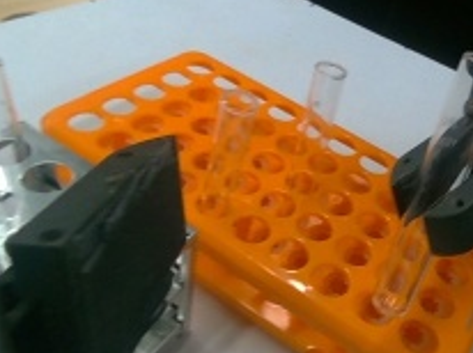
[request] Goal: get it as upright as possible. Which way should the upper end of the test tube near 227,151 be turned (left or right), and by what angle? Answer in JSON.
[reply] {"turn": "left", "degrees": 6}
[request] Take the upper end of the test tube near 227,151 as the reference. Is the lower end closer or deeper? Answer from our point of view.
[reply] deeper
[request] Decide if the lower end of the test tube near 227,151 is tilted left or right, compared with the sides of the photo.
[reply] left
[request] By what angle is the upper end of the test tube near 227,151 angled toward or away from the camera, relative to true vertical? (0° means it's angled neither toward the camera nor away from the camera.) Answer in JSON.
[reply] {"direction": "toward", "degrees": 9}
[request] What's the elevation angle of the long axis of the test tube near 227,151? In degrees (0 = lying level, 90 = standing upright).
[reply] 79 deg
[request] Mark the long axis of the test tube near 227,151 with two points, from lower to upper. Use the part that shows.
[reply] 209,213 and 245,90
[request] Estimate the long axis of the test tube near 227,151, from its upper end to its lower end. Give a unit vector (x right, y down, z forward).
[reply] [-0.19, 0.59, 0.78]
